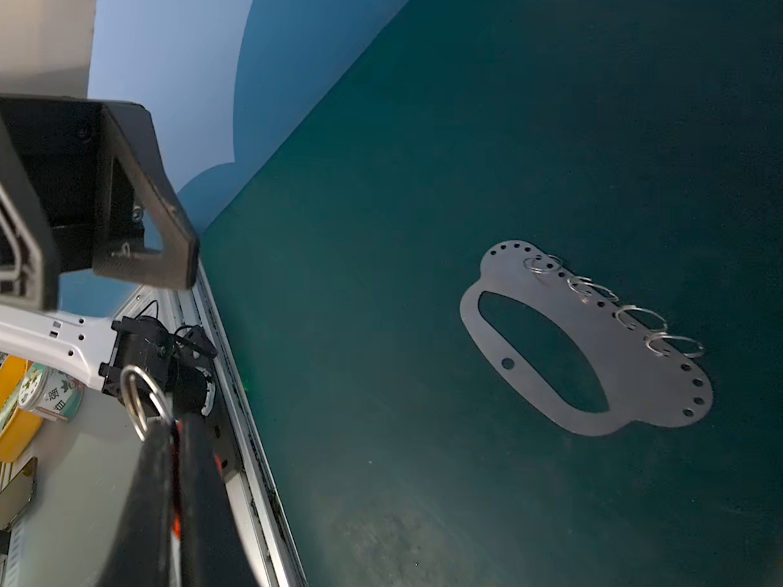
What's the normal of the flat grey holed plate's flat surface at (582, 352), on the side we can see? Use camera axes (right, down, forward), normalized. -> [-0.48, -0.40, -0.78]
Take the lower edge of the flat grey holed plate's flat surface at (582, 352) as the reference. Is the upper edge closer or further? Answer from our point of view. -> Further
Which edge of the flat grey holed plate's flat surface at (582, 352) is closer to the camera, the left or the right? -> Right
